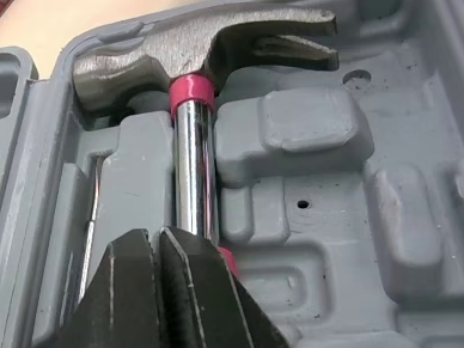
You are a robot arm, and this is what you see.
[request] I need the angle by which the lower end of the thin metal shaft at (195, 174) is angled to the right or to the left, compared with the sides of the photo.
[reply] Right by 2 deg.
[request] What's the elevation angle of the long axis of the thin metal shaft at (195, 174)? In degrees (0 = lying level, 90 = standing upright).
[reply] 6 deg.
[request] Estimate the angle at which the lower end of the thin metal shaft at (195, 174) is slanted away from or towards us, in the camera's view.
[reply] Towards by 33 deg.
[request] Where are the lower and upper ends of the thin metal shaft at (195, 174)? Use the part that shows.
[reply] (198, 245) and (192, 100)
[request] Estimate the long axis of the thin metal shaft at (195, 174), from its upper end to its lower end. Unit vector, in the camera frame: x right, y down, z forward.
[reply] [0.07, 0.84, -0.53]
